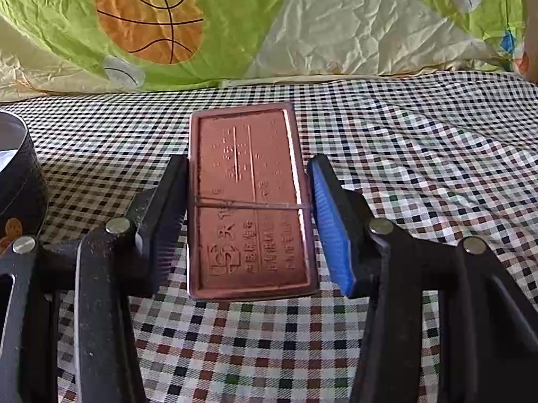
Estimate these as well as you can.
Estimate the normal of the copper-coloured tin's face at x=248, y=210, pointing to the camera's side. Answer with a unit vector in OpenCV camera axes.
(-0.02, -0.31, -0.95)
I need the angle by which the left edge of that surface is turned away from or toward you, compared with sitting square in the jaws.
Away by 5 degrees
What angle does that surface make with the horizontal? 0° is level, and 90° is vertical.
30 degrees
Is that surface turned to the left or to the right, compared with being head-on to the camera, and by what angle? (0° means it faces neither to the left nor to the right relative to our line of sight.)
Left by 5 degrees
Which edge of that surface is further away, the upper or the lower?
Upper
